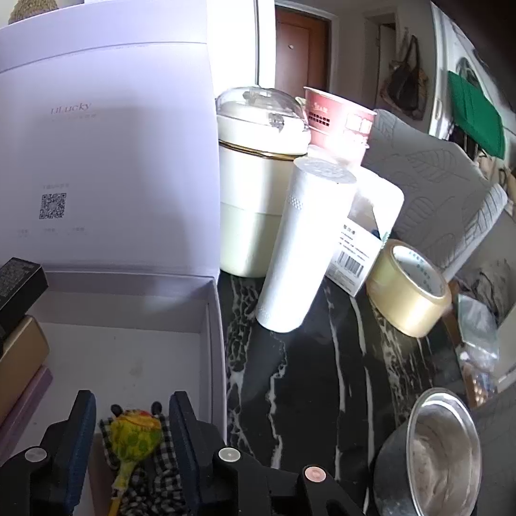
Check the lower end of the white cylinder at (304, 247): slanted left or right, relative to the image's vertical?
left

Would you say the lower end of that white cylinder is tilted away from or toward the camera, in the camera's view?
away from the camera

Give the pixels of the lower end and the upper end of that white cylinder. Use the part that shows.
(273, 331) and (326, 160)

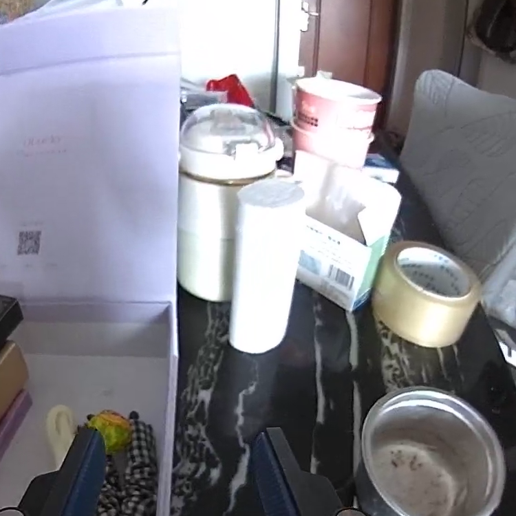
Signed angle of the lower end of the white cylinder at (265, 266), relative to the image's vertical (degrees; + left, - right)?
6

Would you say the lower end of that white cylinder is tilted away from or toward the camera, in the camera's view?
away from the camera

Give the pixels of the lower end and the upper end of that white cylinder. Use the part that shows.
(254, 353) and (274, 178)

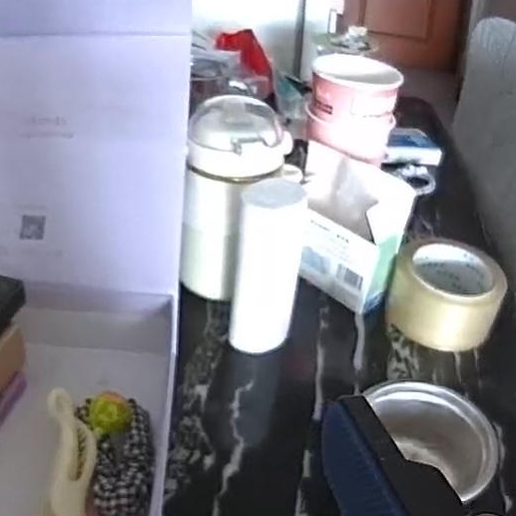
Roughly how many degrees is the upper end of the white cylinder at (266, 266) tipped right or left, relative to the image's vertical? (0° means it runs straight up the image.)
8° right

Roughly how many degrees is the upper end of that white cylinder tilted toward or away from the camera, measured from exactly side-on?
34° toward the camera

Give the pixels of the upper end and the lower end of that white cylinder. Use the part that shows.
(278, 178) and (254, 353)

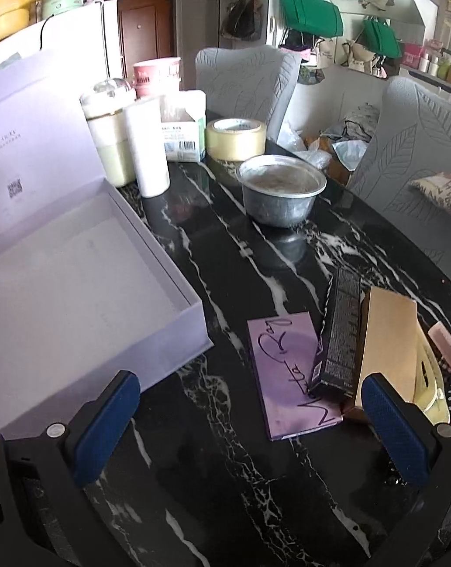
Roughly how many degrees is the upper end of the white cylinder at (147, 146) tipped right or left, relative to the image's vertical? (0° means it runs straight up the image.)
10° left

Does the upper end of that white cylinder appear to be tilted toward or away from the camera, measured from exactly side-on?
toward the camera

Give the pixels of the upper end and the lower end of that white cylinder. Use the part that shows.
(139, 98) and (156, 195)

